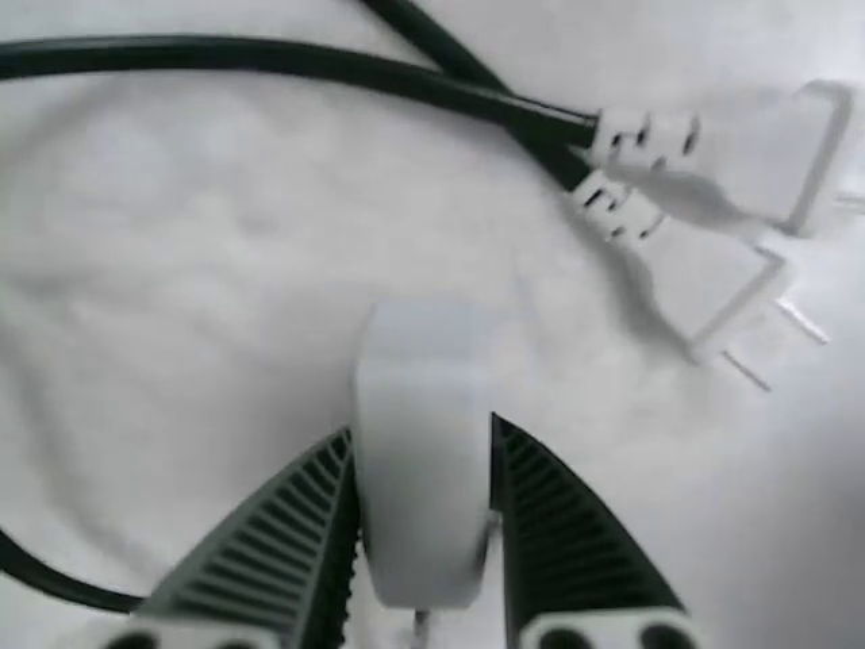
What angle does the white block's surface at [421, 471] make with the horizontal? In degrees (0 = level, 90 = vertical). 8°.
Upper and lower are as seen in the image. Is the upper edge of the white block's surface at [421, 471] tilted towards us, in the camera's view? Yes.
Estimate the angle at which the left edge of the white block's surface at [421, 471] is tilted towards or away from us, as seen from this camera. Away by 3°.
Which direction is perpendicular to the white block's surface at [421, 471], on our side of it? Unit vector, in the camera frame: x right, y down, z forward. (-0.03, 0.39, -0.92)
